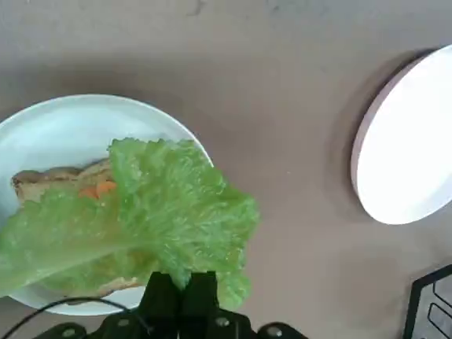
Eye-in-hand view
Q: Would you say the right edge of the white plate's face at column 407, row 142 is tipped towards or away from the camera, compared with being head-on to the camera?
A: away
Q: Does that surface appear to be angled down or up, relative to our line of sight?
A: down
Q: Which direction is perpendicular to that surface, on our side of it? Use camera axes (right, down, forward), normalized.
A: [0.38, 0.33, -0.86]
